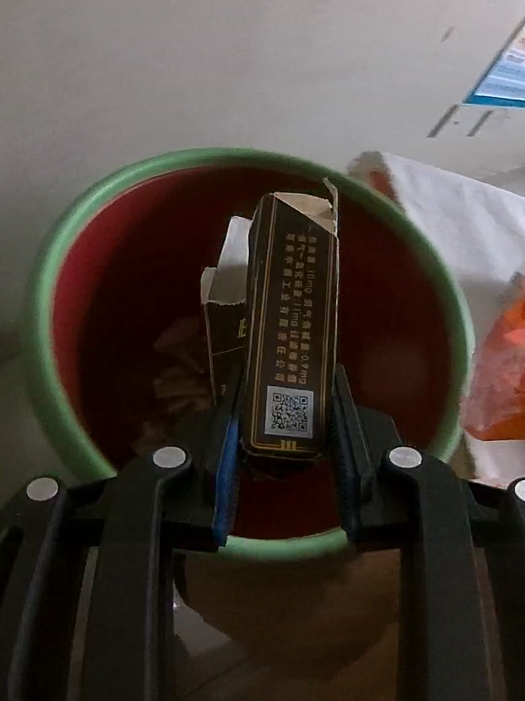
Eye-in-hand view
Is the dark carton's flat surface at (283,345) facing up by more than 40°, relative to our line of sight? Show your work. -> Normal (right, down, forward): (0.16, -0.28, -0.95)
Result: No.
